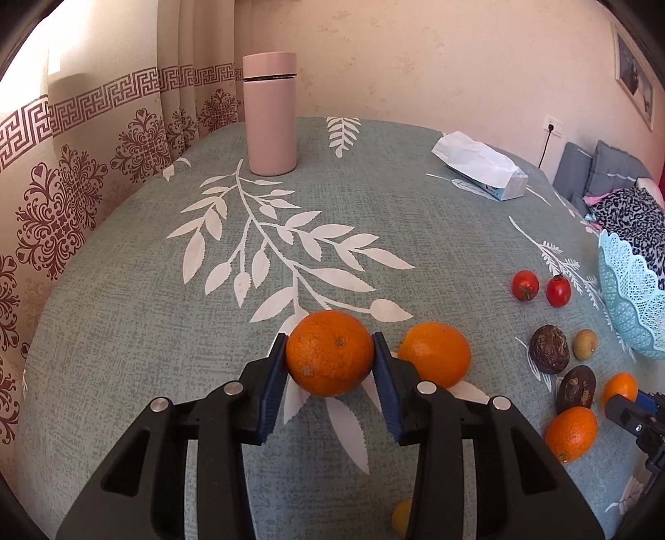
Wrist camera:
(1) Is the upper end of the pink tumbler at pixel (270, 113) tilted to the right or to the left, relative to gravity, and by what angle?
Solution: To the left by 1 degree
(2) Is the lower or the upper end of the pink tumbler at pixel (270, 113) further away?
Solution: The lower end
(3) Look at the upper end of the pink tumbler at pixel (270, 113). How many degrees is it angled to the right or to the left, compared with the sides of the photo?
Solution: To the left by 2 degrees
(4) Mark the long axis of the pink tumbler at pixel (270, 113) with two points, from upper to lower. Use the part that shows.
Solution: (269, 52) and (274, 176)
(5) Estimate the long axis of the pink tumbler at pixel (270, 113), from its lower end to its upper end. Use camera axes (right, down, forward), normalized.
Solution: [0.06, -0.68, -0.73]
